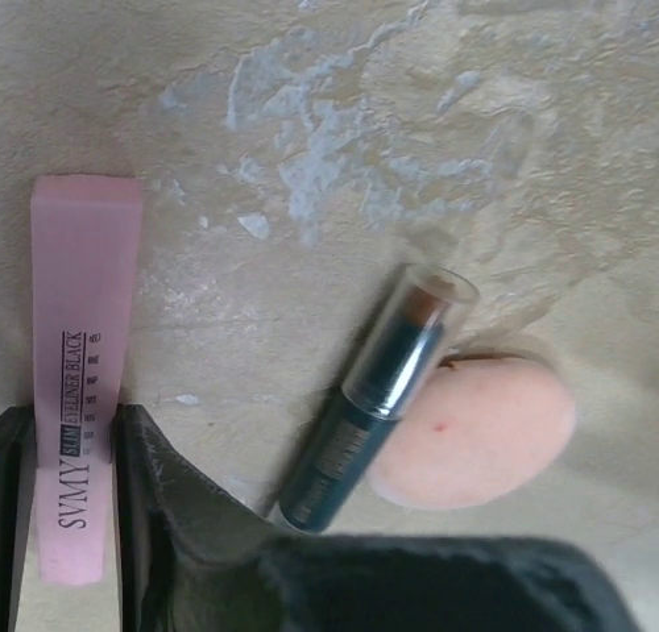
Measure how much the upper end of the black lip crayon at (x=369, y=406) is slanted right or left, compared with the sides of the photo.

Right by 32°.

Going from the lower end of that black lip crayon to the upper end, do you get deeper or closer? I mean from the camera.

Closer.

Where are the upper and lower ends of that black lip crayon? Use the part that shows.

(x=452, y=272) and (x=288, y=532)

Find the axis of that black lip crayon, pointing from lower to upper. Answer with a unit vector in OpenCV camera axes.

(0.40, -0.83, -0.39)

